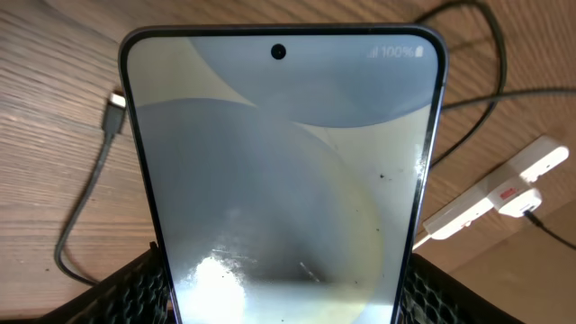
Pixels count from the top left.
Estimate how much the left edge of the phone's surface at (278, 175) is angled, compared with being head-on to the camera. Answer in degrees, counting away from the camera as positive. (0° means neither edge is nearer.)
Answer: 4
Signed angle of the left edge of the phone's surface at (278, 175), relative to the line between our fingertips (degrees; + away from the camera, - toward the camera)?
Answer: 2
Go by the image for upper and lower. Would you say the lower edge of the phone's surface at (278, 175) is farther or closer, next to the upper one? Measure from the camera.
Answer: farther
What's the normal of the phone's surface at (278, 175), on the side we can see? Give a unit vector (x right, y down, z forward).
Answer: x=-0.03, y=0.37, z=-0.93
